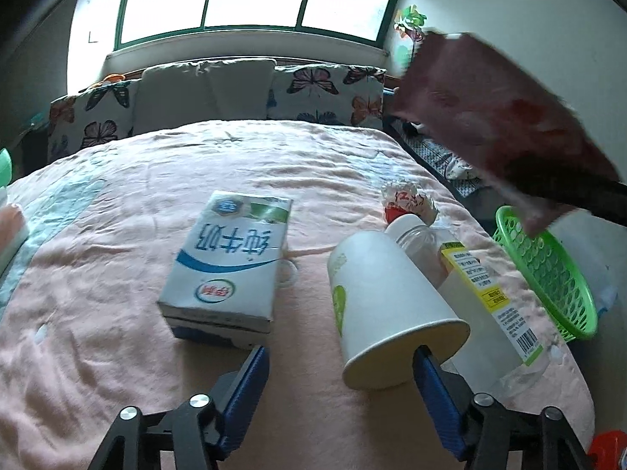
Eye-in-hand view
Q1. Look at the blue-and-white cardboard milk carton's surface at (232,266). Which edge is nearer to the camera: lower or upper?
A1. The lower edge

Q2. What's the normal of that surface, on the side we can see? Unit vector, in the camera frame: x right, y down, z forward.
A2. (0.14, -0.76, -0.64)

